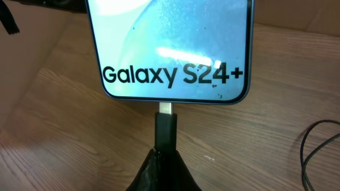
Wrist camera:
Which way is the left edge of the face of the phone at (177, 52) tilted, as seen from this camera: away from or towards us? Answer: away
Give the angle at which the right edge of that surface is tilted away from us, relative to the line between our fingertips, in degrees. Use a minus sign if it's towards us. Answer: -16
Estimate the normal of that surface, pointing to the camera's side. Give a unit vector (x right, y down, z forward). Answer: (-0.27, 0.28, -0.92)
